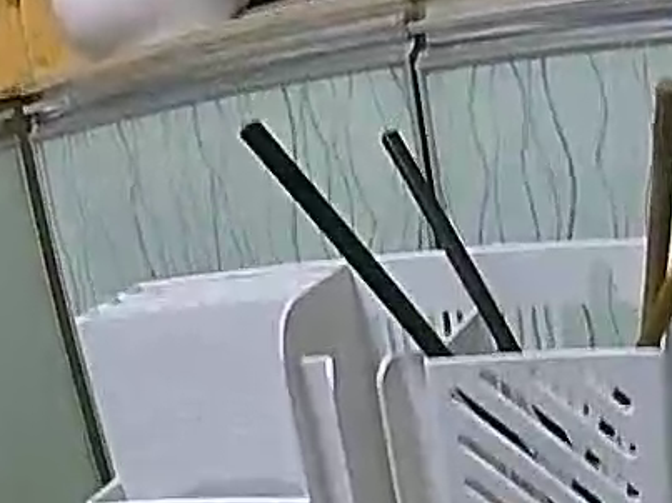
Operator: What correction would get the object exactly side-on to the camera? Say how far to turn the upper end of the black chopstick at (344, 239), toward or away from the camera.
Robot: turn it 5 degrees away from the camera
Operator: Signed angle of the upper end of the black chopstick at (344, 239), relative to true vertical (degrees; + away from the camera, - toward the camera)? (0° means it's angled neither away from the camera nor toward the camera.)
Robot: 5
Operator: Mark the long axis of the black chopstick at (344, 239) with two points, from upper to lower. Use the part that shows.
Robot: (245, 123) and (442, 357)
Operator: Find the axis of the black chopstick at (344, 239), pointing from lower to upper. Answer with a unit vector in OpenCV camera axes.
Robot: (-0.64, -0.77, -0.08)
